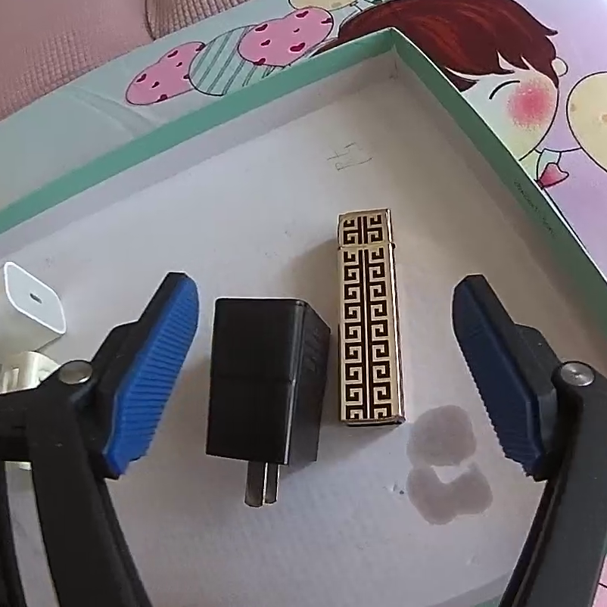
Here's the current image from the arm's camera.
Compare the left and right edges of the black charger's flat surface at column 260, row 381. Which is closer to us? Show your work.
Normal (right, down, forward): [-0.23, -0.23, -0.94]
Result: The right edge.

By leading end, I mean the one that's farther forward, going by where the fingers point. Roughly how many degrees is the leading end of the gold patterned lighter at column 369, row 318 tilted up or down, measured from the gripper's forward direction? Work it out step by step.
Ends: upper column 365, row 210; lower column 372, row 425
Axis, lower to upper (right, down, forward): [0.03, -0.94, 0.35]
Fingers: [0.03, -0.54, 0.84]
Result: 37° up.

